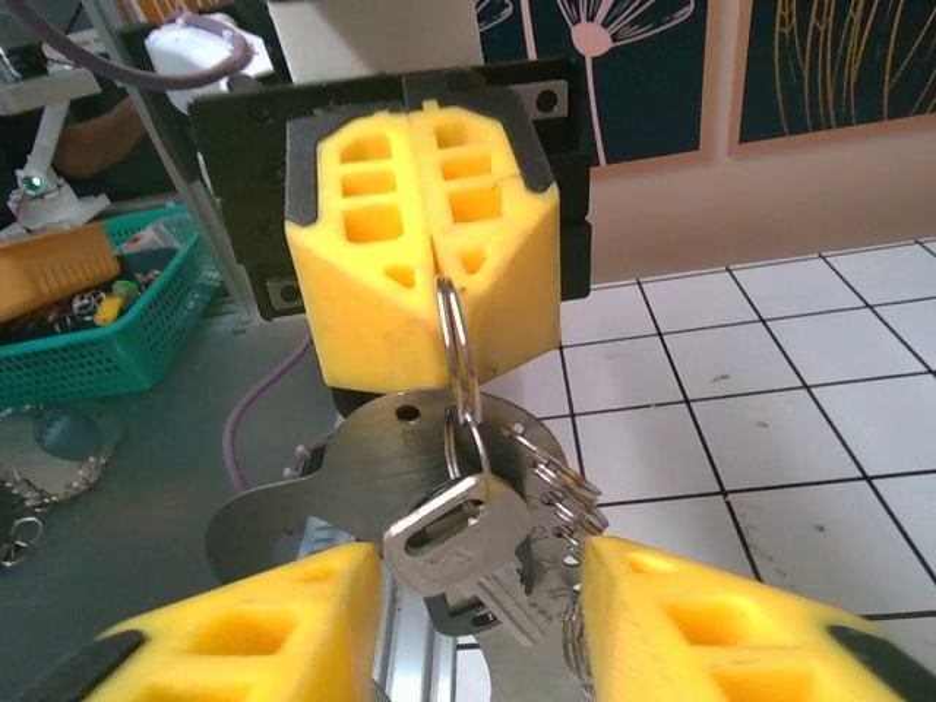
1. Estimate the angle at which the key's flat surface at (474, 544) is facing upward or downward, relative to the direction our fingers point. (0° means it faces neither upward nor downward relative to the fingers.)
Down by 5 degrees.
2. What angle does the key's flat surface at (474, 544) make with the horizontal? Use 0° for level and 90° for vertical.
84 degrees.
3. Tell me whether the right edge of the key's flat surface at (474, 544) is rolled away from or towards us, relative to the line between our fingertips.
Away.
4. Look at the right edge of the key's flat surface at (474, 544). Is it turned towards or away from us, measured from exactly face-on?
Away.
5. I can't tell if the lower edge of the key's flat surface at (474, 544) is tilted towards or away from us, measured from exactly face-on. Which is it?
Away.
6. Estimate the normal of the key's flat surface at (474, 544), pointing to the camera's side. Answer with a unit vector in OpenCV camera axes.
[0.14, 0.50, -0.85]
